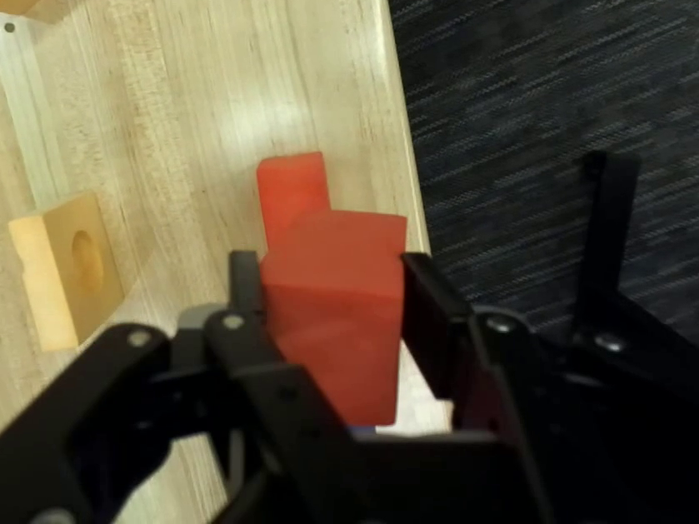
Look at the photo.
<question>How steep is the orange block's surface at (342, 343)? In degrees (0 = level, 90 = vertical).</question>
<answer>4°</answer>
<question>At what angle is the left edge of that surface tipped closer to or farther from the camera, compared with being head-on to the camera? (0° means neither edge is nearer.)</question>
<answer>Farther from the camera by 3°</answer>
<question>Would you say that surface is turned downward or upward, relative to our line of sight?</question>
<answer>Downward</answer>
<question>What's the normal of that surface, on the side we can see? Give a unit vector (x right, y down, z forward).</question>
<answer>(-0.02, 0.30, -0.95)</answer>
